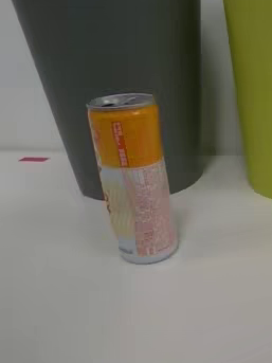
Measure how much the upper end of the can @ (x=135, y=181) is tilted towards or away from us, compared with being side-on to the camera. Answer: 22 degrees towards us
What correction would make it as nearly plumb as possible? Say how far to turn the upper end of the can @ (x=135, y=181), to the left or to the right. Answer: Turn it 1 degree to the left
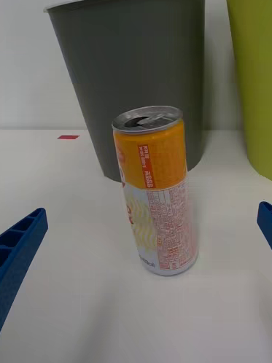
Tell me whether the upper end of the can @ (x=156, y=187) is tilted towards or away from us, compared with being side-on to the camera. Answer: Towards us
